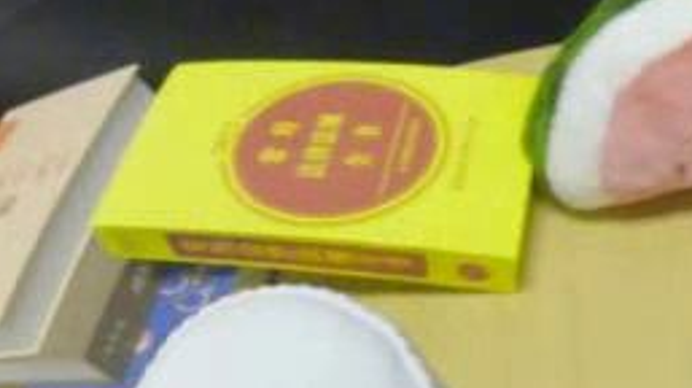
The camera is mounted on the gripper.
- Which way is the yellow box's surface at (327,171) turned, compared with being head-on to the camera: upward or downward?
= up
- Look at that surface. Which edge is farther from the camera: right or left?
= left
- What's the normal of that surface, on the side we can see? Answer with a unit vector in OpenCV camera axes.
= (-0.11, -0.63, -0.77)
